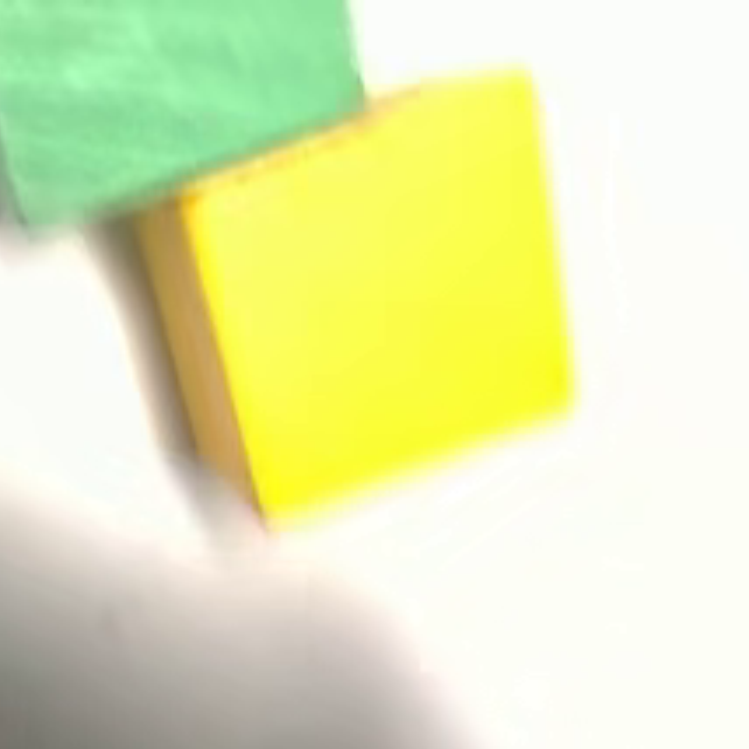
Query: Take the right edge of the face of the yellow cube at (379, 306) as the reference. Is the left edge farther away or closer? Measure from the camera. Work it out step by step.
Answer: Normal (right, down, forward): x=0.32, y=0.15, z=-0.93
Result: closer
